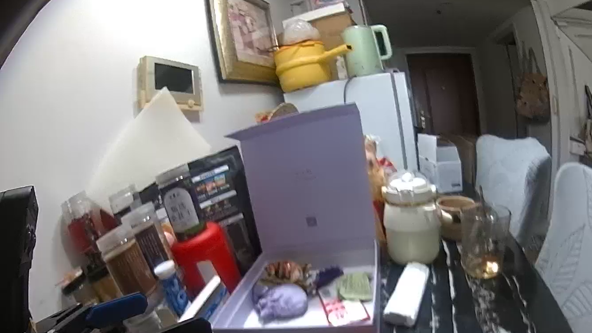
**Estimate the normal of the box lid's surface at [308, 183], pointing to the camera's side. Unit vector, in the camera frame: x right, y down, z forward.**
x=-0.31, y=0.04, z=-0.95

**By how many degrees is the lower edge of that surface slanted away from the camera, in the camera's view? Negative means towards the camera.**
6

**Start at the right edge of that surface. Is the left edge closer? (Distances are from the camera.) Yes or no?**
no

